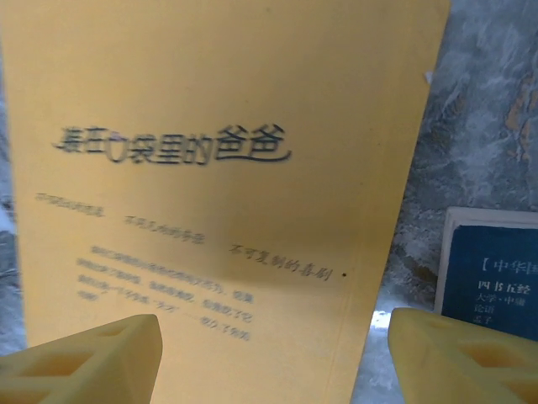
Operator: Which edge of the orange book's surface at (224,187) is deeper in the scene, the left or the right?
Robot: the left edge
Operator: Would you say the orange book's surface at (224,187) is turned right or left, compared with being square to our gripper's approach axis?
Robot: left
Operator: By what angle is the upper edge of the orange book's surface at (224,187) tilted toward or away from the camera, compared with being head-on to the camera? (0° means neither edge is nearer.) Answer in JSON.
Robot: {"direction": "toward", "degrees": 12}
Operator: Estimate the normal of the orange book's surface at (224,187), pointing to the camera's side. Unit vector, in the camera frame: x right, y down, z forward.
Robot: (-0.33, 0.23, -0.91)
